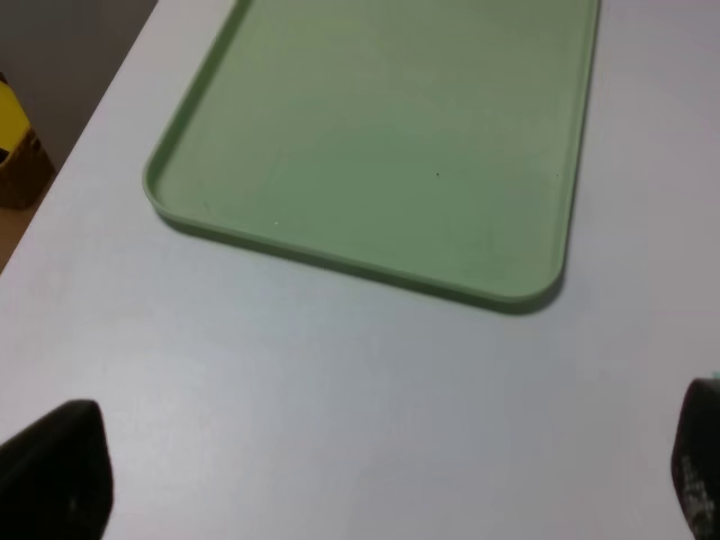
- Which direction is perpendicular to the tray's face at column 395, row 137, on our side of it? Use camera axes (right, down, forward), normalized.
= [0.01, -0.52, -0.86]
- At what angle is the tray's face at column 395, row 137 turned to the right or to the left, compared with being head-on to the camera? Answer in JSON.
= {"direction": "right", "degrees": 4}
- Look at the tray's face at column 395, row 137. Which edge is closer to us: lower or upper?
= Lower.
